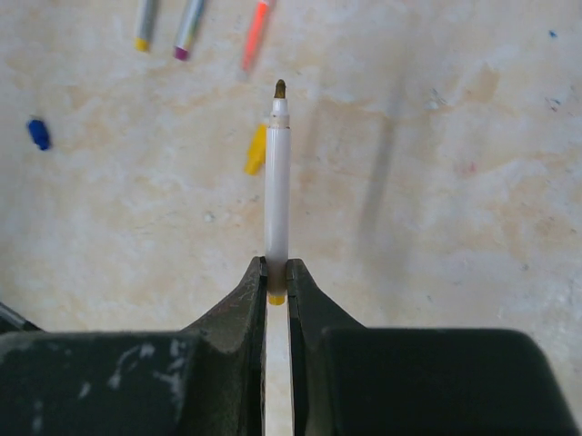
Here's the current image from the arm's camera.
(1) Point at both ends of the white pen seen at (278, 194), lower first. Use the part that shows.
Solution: (277, 304) and (278, 80)
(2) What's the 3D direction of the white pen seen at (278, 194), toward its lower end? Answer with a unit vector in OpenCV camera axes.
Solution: x=-0.01, y=0.96, z=0.28
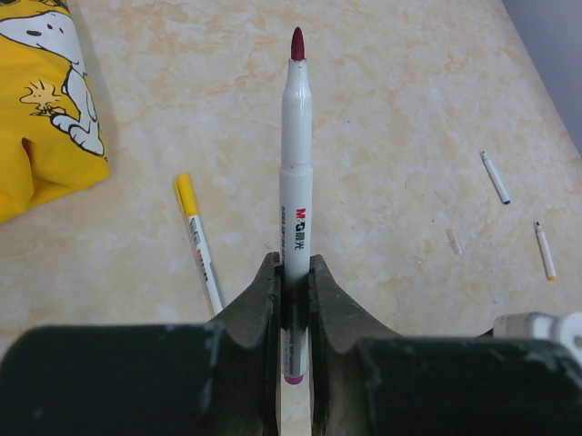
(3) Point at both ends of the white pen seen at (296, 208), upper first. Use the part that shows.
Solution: (298, 27) and (294, 383)
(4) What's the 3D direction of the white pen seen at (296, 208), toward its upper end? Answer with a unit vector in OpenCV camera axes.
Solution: x=0.00, y=-0.87, z=-0.49
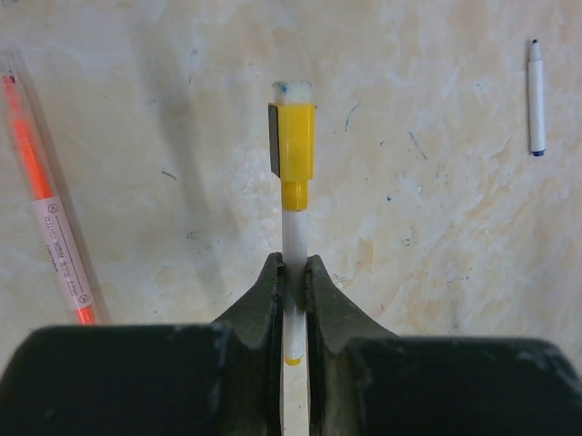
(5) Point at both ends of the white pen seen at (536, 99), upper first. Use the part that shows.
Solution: (534, 39) and (538, 156)
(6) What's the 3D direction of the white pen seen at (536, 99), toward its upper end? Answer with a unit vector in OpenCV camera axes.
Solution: x=-0.25, y=-0.92, z=-0.31
